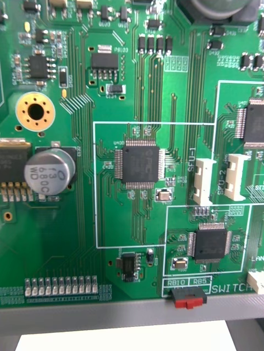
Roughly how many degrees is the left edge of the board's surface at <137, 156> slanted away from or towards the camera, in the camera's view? Towards by 7 degrees.
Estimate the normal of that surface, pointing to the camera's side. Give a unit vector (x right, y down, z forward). (0.10, 0.22, -0.97)
